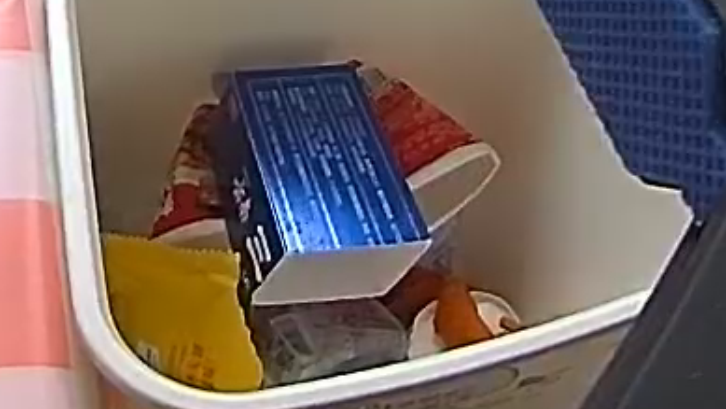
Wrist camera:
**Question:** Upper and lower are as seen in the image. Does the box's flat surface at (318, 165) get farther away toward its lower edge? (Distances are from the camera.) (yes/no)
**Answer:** No

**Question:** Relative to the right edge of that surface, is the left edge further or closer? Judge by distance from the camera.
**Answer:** Closer

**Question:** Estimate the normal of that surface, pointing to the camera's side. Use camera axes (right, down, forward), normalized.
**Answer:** [0.20, -0.64, -0.74]

